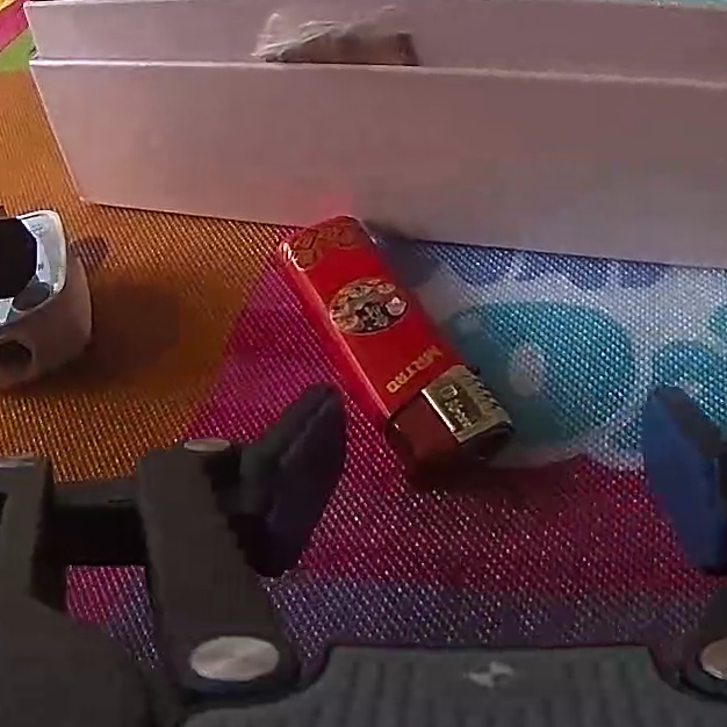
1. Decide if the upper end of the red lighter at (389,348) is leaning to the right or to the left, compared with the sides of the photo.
To the left
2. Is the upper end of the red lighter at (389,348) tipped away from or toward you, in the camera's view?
Away from me
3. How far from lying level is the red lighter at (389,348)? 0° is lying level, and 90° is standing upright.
2°
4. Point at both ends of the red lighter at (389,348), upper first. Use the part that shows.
(305,226) and (475,468)
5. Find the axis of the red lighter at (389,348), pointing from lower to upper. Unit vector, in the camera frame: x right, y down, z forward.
(-0.41, -0.63, 0.66)
